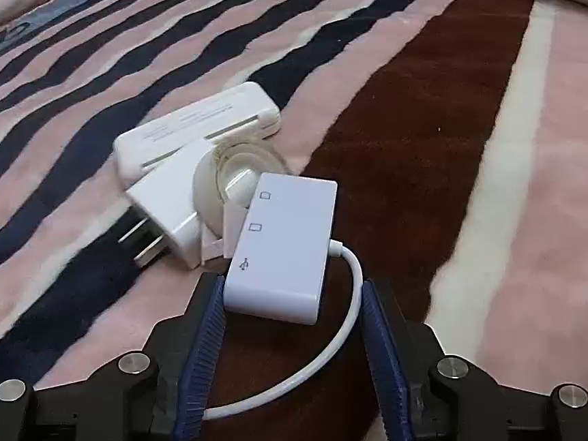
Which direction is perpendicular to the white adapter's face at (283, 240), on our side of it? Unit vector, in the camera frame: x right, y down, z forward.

[0.14, -0.70, -0.70]

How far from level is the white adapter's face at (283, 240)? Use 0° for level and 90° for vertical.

16°

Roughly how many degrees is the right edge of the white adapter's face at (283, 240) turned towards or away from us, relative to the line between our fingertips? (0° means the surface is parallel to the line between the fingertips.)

7° away

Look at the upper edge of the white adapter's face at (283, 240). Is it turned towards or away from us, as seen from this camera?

away

